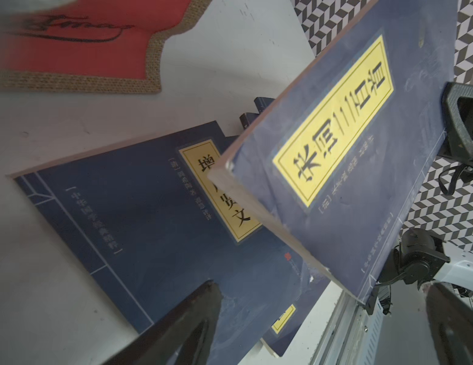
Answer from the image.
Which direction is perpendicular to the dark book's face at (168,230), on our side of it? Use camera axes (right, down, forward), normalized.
(0.40, -0.30, -0.86)
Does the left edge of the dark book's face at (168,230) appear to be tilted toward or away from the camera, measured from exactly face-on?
Toward
